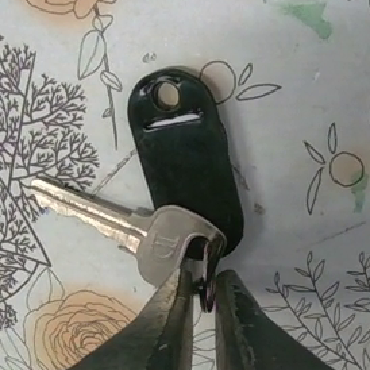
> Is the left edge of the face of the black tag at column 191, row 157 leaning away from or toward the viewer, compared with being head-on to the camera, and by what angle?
10 degrees away from the viewer.
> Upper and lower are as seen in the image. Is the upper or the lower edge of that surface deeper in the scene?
The lower edge.
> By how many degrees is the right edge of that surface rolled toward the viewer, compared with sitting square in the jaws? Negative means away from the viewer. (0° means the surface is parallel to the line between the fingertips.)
8
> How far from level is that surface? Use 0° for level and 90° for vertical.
1 degree.
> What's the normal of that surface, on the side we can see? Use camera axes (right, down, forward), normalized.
(-0.18, 0.32, -0.93)
